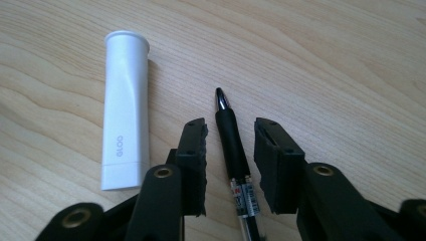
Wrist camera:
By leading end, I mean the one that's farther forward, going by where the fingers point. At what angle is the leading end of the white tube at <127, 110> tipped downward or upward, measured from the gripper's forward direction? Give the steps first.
Ends: upper <127, 31>; lower <126, 188>
Axis, lower to upper (right, down, forward): [-0.12, -0.94, 0.31]
Fingers: [-0.01, -0.31, 0.95]
Result: Upward by 54°

